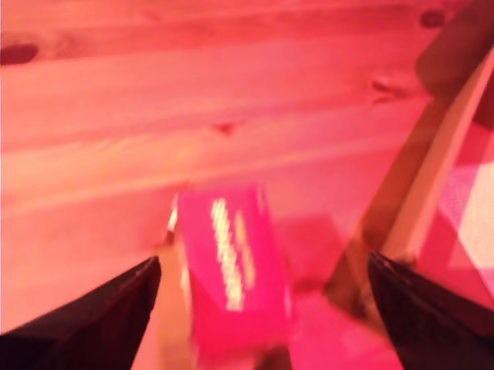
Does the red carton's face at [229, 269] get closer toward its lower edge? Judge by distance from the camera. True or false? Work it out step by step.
Normal (right, down, forward): x=0.09, y=-0.57, z=-0.82
Result: true
